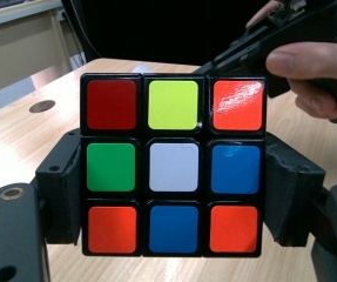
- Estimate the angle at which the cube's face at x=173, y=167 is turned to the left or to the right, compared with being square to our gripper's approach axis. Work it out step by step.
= Normal (right, down, forward): (0.09, 0.04, -1.00)
Fingers: (-0.11, -0.30, 0.95)
Result: Left by 2°
